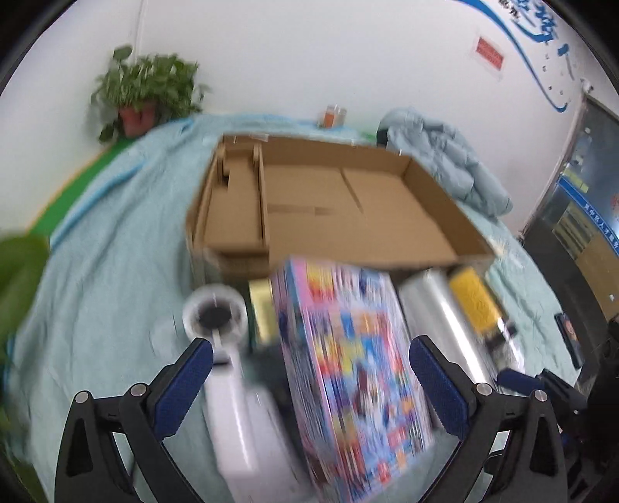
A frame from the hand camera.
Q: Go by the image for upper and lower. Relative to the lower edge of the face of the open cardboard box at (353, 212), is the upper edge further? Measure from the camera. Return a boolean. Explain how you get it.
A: Normal (right, down, forward): [0.17, -0.68, -0.71]
Result: true
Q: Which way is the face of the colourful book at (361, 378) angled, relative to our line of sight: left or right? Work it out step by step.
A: Normal (right, down, forward): [0.41, -0.53, -0.74]
Result: right
